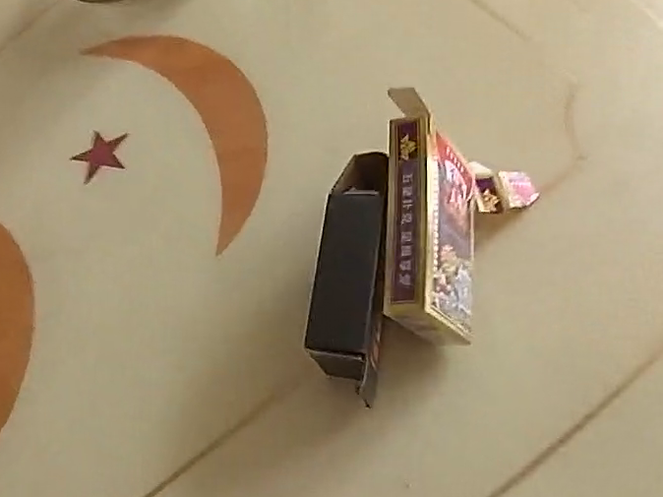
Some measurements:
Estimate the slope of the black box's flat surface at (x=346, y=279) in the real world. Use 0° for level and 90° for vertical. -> 12 deg
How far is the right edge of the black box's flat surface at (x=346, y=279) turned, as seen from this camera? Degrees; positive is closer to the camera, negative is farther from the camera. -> 18
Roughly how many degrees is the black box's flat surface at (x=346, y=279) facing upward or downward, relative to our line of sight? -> Up by 18 deg
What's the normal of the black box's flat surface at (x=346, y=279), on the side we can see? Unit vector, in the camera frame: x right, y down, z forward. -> (-0.31, -0.33, -0.89)
